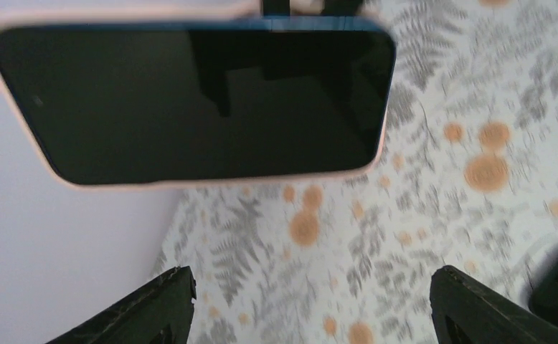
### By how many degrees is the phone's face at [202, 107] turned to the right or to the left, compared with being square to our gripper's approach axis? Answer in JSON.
{"direction": "right", "degrees": 8}

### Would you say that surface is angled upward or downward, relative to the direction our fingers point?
down

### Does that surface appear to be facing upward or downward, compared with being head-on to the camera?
down

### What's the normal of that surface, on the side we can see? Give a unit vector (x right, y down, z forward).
x=0.07, y=0.58, z=-0.81

